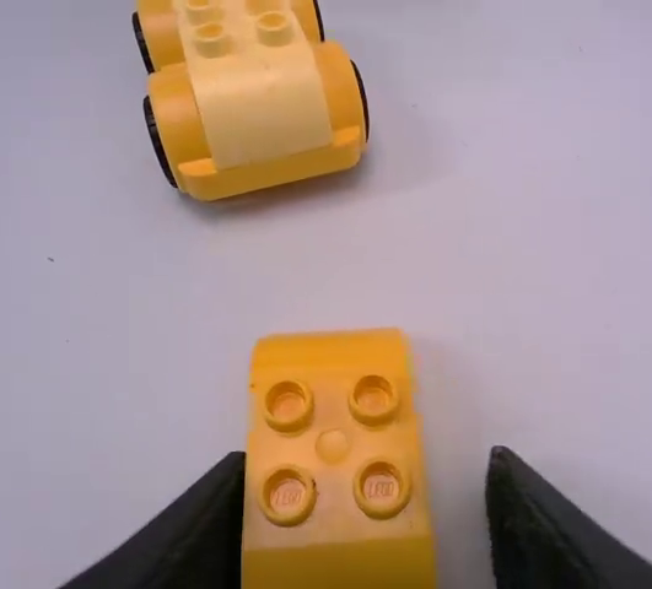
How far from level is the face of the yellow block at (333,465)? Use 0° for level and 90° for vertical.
4 deg
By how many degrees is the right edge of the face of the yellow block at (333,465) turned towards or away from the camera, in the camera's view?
towards by 3 deg
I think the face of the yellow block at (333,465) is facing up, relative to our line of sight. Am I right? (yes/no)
yes
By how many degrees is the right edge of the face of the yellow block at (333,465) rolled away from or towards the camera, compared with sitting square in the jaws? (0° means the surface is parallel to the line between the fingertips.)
away by 1 deg
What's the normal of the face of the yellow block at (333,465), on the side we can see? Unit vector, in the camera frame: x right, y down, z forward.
(-0.07, -0.48, -0.87)
